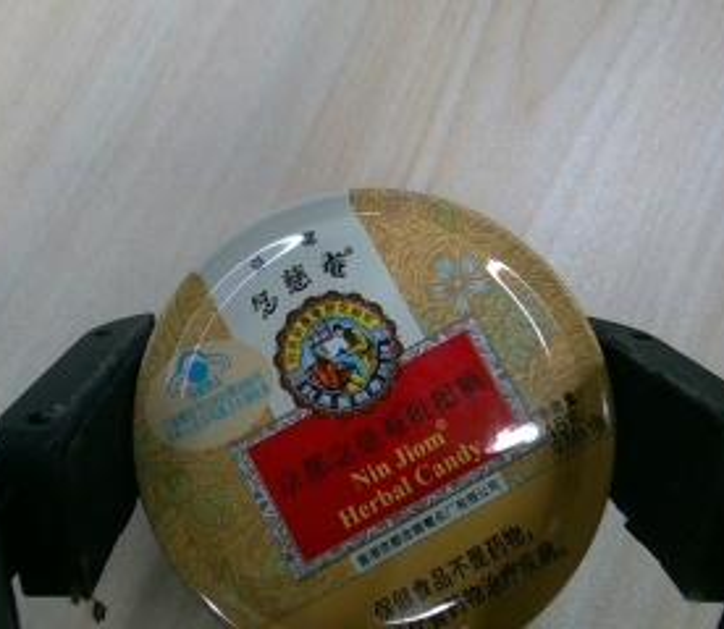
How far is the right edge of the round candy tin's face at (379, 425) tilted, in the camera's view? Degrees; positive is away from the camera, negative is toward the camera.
7
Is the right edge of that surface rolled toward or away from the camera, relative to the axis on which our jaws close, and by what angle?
0 deg
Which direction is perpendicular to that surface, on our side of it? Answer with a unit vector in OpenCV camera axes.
(0.09, -0.09, -0.99)
